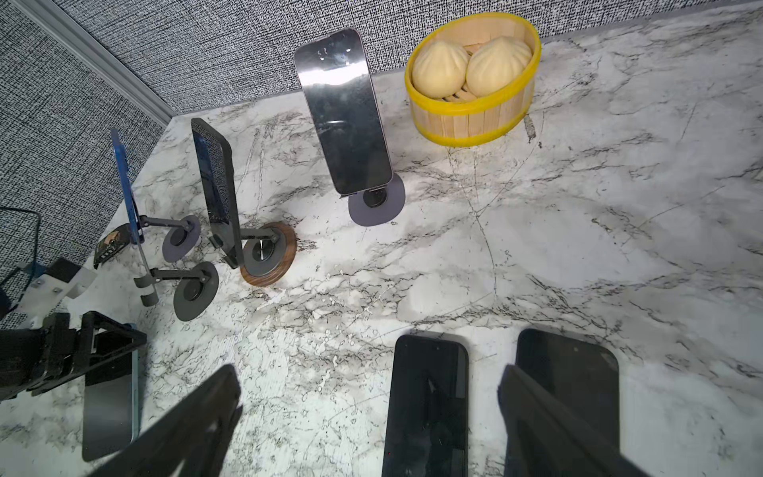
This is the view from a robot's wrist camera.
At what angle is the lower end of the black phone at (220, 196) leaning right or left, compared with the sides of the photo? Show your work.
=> Ends: lower (232, 268); upper (207, 117)
Result: right by 9 deg
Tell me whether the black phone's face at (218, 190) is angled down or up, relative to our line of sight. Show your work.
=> Normal (right, down, forward): [-0.64, 0.33, -0.69]
Result: down
